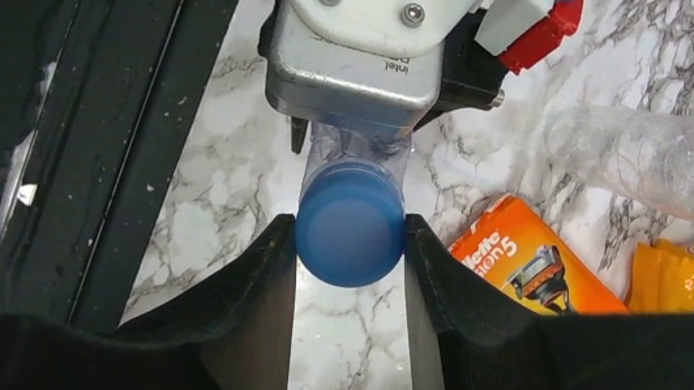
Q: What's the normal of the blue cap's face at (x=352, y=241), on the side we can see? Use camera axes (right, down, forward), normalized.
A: [0.04, 0.32, -0.95]
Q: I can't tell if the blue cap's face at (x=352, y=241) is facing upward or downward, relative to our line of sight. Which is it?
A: down
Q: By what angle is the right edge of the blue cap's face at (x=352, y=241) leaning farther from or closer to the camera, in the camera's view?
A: 3 degrees farther
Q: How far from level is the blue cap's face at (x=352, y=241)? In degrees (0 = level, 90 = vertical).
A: 7 degrees
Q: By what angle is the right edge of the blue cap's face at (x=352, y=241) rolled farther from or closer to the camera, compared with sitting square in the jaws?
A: 5 degrees farther
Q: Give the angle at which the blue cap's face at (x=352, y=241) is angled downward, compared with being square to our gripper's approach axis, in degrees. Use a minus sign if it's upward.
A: -35
